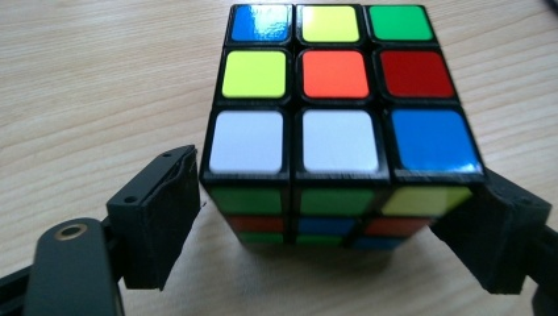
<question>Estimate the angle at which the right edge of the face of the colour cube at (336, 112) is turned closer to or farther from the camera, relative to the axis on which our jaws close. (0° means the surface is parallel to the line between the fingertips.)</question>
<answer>0 deg.</answer>
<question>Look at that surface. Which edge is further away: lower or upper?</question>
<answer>The upper edge.</answer>
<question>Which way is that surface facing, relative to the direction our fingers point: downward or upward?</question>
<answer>Upward.</answer>
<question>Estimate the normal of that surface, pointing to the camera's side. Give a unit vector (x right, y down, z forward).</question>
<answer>(0.00, -0.45, -0.89)</answer>
